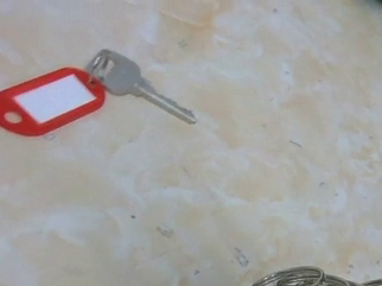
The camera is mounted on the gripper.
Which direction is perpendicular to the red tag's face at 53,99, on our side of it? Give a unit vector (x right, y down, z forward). x=0.33, y=-0.49, z=-0.81
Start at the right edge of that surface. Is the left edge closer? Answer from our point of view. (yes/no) Yes
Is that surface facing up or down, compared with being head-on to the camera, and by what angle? Up by 33 degrees
